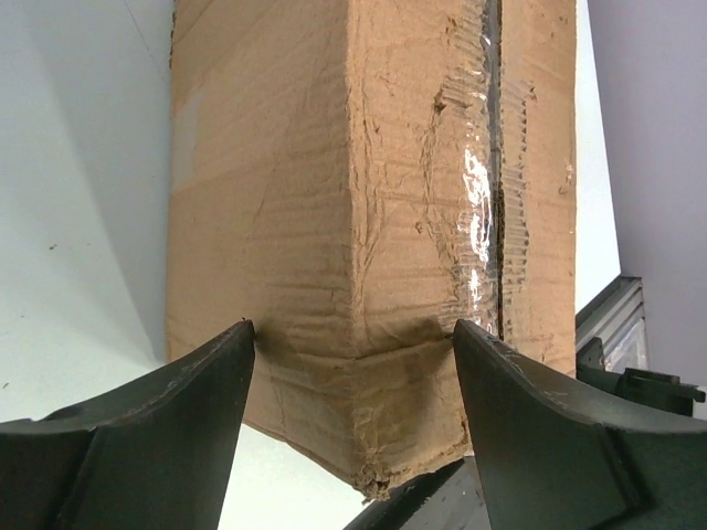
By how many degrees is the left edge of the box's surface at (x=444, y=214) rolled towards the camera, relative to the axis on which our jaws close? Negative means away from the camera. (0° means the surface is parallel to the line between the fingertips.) 40
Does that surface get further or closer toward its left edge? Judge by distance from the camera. closer
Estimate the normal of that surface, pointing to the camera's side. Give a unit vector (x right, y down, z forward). x=0.64, y=-0.02, z=-0.77
